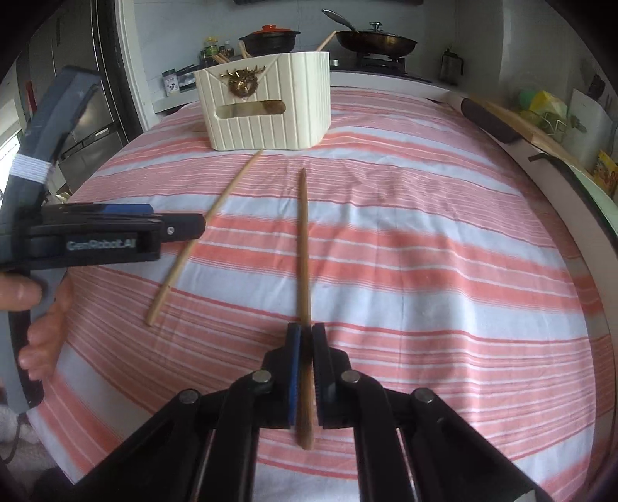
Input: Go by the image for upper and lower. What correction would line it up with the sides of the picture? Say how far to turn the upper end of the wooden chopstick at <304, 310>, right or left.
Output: turn it right by 1 degree
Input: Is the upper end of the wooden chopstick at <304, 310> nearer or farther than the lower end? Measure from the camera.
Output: farther
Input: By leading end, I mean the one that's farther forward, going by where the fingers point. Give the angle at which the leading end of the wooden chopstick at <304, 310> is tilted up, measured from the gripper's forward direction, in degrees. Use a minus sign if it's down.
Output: 37
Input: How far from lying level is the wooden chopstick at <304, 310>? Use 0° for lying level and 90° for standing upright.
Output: 1 degree
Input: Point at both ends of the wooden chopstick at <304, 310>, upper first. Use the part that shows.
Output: <302, 168> and <307, 449>
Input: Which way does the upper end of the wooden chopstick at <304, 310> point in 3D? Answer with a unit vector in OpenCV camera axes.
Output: x=-0.03, y=-0.74, z=0.67
